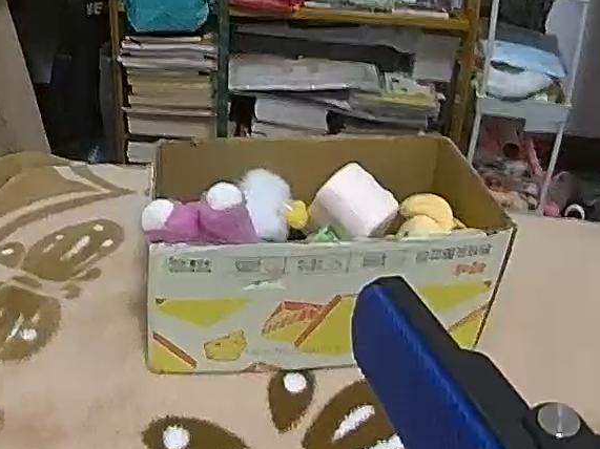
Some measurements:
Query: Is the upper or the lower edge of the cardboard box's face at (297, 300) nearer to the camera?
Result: upper
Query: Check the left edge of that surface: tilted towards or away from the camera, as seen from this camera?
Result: towards
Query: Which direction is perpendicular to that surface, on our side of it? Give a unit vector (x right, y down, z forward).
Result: x=0.19, y=0.57, z=-0.80
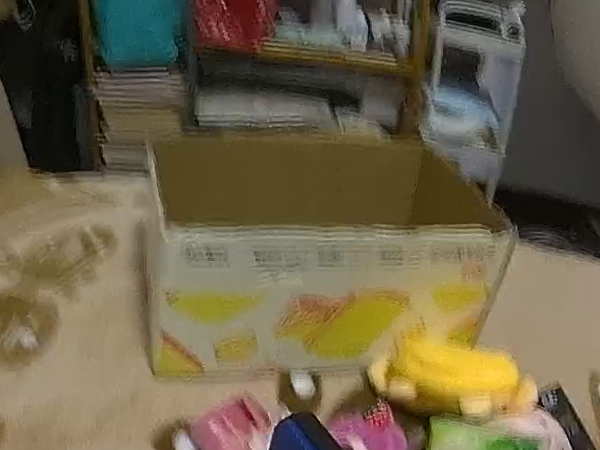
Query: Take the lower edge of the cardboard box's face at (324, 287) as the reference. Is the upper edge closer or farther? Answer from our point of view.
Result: closer
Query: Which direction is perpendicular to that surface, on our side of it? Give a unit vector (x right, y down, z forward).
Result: x=0.27, y=0.53, z=-0.80
